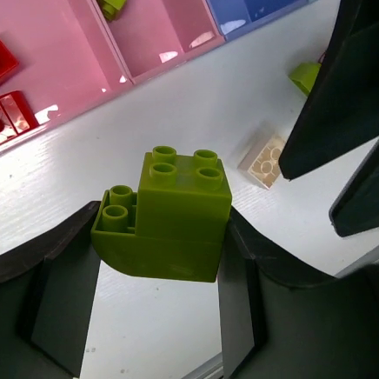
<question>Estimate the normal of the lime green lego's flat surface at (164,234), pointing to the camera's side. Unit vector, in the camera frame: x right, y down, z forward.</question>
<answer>x=0.04, y=0.53, z=-0.85</answer>
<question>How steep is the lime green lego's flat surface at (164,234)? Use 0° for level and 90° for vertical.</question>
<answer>26°</answer>
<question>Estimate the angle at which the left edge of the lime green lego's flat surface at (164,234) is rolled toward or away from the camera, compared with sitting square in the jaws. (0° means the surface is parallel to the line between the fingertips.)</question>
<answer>0°</answer>
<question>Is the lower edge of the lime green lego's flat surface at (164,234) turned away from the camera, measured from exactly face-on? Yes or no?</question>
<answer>Yes</answer>
